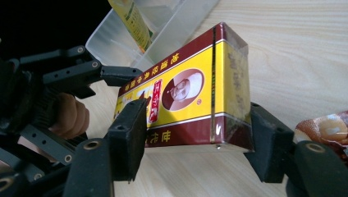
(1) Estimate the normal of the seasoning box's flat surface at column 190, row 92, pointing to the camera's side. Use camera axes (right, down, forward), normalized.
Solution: (-0.73, -0.28, -0.62)
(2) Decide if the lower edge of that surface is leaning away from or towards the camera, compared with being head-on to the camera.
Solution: Towards the camera.
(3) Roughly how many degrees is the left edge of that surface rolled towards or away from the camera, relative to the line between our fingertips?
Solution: Away from the camera by 48°.
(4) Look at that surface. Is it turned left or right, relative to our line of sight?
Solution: Left.
